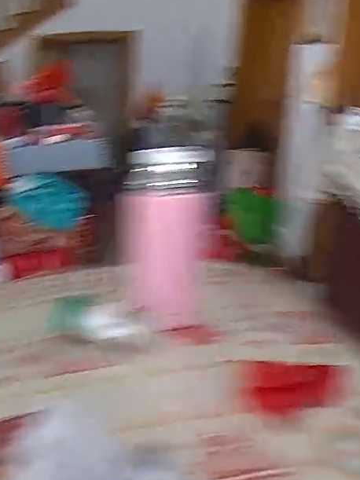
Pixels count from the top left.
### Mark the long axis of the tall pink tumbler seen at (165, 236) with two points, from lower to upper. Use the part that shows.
(160, 328) and (172, 145)

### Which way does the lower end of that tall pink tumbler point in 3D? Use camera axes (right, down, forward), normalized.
x=-0.06, y=0.98, z=0.17

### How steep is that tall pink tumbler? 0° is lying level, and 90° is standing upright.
85°

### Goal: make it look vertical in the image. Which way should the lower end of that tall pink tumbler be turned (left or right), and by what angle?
Turn it right by 4°

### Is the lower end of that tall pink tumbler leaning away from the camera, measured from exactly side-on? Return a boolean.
True

